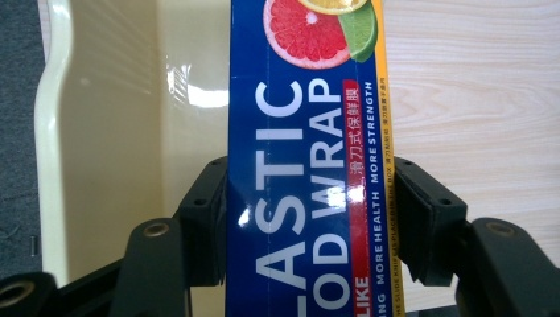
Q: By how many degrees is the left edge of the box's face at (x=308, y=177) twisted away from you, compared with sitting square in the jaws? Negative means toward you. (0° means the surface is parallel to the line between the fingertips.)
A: -3
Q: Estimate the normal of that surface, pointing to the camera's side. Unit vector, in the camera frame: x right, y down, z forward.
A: [0.05, -0.15, -0.99]
